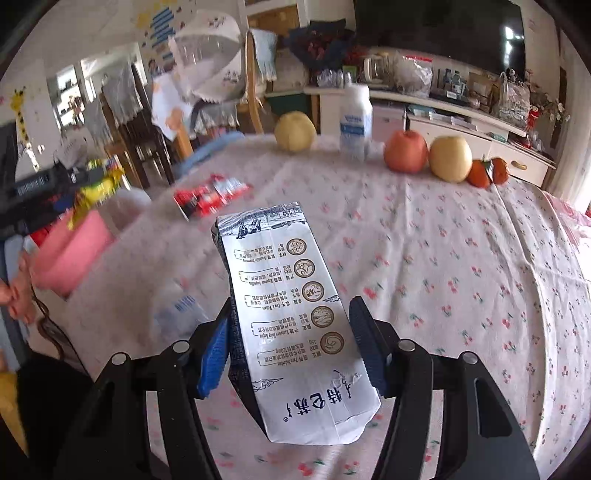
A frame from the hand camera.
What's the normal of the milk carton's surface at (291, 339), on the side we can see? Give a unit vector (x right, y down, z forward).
x=0.08, y=-0.57, z=-0.82
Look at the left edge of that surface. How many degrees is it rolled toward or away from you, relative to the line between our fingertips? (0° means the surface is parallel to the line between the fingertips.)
5° toward me
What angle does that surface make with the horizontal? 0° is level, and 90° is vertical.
15°
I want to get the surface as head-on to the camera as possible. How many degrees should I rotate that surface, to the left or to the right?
turn it 4° to the left
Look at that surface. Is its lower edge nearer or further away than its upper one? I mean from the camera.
nearer
